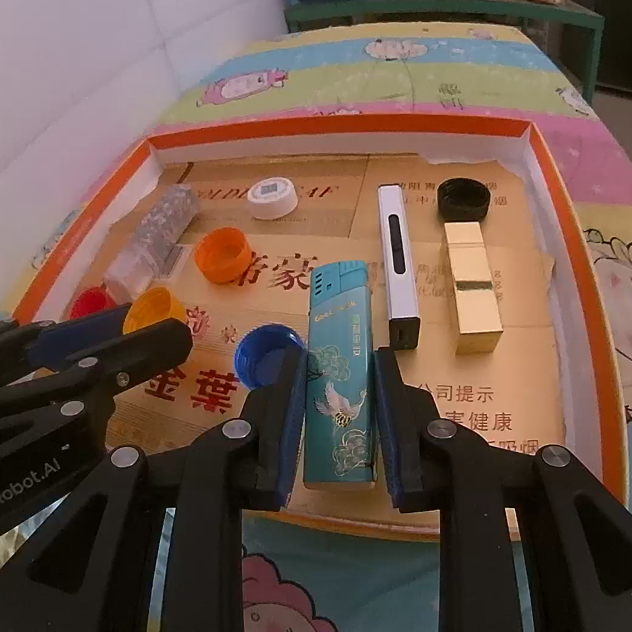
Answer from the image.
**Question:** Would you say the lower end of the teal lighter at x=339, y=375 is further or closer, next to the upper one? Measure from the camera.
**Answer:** Closer.

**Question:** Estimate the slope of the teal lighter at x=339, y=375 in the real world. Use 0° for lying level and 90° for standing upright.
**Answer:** 7 degrees.

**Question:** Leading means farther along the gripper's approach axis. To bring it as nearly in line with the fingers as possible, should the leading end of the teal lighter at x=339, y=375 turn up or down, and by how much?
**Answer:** Turn it 40 degrees down.

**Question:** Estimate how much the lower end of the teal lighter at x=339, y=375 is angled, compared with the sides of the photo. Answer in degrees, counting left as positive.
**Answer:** 0

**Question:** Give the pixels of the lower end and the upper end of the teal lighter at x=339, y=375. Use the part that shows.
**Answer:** x=338, y=489 and x=340, y=261

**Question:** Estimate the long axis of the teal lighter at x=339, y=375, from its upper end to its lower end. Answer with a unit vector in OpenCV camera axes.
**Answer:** [-0.04, 0.89, -0.45]

